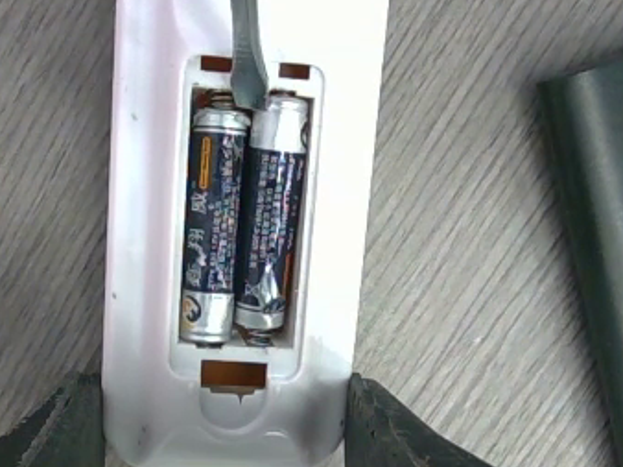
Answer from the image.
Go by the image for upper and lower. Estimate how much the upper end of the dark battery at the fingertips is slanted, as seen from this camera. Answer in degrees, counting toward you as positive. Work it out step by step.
Ends: upper (284, 95); lower (254, 342)
Axis, lower to upper (right, down, forward): (0.13, -0.99, -0.11)
Result: 6

